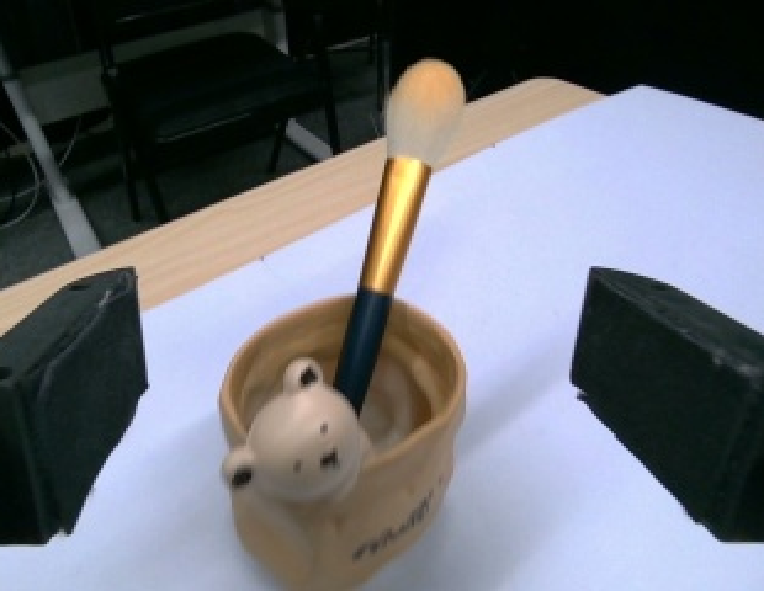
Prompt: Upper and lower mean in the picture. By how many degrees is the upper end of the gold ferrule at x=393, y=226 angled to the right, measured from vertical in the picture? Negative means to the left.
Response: 14

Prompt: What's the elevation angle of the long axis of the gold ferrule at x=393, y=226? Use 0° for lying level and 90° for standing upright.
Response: 43°.

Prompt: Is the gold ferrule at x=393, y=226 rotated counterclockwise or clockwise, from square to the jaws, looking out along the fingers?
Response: Clockwise.

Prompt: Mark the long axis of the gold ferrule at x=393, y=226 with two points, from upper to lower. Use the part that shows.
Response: x=411, y=158 and x=377, y=292

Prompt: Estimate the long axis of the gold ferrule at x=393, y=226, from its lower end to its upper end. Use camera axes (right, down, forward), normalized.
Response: (0.25, -0.97, 0.03)

